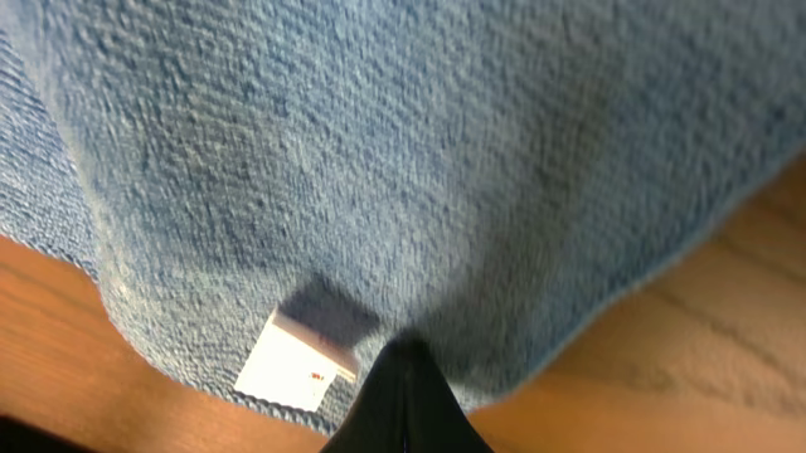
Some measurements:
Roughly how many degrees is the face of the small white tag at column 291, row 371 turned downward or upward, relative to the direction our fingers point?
down by 6°
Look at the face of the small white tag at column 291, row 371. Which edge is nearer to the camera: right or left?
right
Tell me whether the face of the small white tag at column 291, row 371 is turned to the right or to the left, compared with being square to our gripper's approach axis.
left
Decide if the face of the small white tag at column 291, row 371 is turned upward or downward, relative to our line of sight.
down
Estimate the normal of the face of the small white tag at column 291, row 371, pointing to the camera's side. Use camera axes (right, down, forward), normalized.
[-0.17, 0.50, -0.85]
